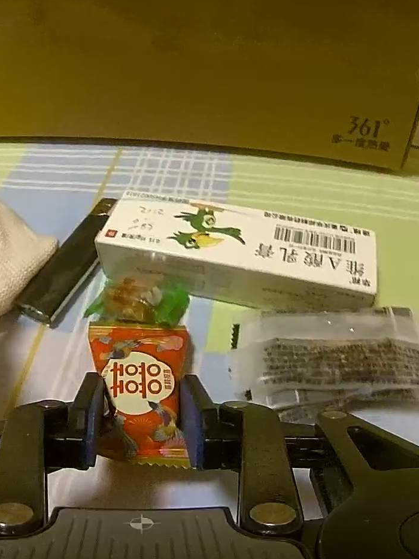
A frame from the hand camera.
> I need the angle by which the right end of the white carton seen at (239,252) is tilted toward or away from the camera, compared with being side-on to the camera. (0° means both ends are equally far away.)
7° toward.
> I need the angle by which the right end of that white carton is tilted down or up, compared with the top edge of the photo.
12° down.
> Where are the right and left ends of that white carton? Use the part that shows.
(377,283) and (98,224)
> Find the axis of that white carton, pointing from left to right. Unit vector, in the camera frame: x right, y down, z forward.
x=0.96, y=0.22, z=-0.16
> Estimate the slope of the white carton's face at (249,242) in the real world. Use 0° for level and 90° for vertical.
1°.
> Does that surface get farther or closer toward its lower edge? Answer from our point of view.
Closer.
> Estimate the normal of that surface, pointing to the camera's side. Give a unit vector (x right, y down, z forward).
x=0.00, y=-0.62, z=-0.78
